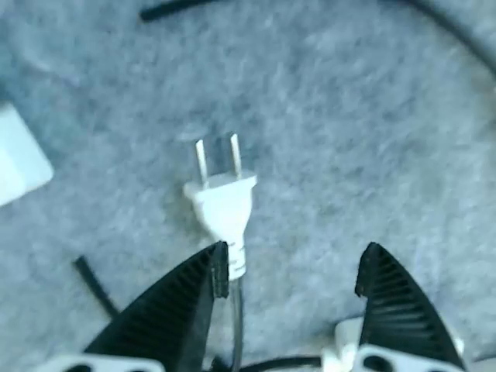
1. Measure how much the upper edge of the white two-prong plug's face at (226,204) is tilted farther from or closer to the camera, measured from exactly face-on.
23 degrees closer
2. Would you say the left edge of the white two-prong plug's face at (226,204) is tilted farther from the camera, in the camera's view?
no
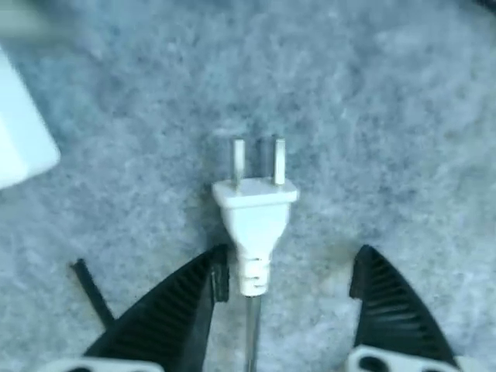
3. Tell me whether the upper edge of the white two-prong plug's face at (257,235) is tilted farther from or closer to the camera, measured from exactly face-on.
closer
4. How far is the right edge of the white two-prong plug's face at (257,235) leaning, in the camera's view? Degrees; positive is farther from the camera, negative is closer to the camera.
8
